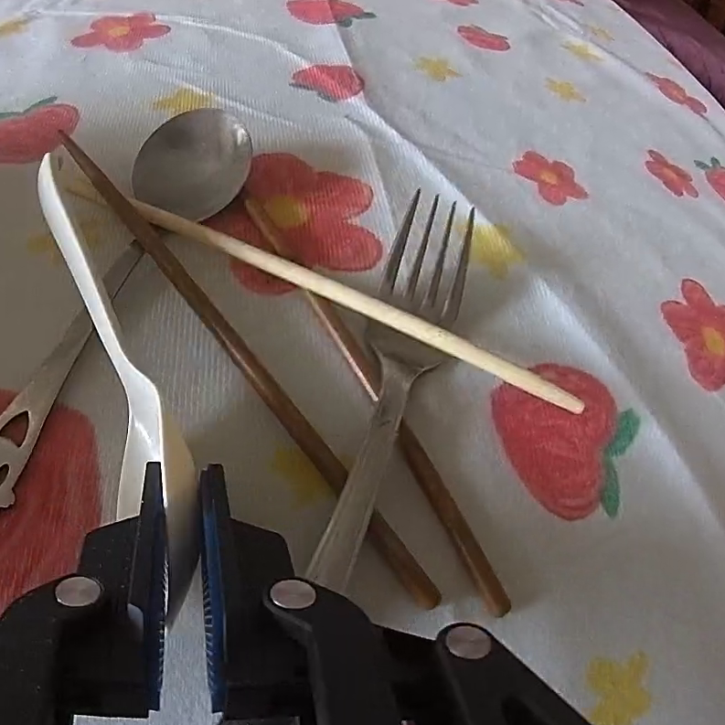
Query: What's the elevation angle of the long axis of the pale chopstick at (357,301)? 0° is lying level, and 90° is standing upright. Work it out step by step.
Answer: Ends: right (582,411); left (123,204)
Axis, left to right (right, down, forward): x=0.90, y=0.43, z=-0.11
Up: x=0.18, y=-0.54, z=-0.82
Result: 1 degree
